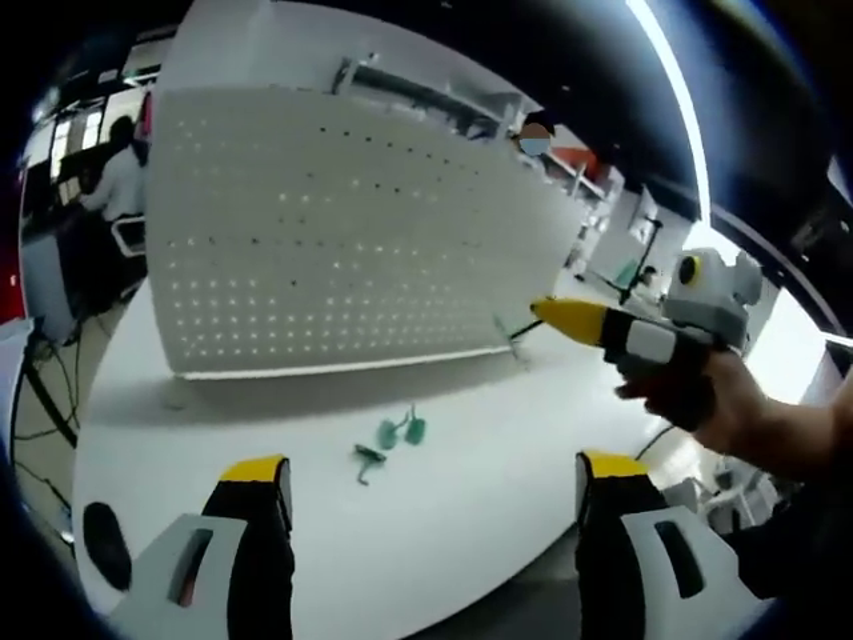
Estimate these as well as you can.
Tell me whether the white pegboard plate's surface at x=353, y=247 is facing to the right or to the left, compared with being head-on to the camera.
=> Right
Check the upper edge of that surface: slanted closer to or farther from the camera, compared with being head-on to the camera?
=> Closer
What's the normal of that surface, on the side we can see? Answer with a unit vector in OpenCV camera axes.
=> x=0.46, y=0.57, z=-0.68
